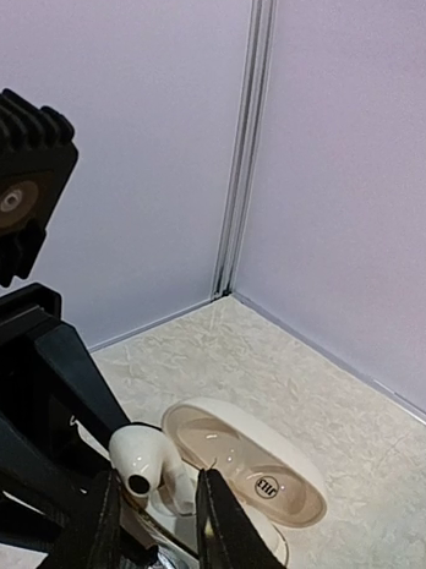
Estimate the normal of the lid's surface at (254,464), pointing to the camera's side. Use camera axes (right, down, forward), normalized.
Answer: x=-0.40, y=0.28, z=-0.87
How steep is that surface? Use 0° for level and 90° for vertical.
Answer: 82 degrees
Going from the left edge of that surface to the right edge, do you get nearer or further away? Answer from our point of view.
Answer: nearer
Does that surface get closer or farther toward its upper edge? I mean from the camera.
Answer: closer
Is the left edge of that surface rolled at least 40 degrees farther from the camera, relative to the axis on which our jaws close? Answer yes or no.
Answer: no
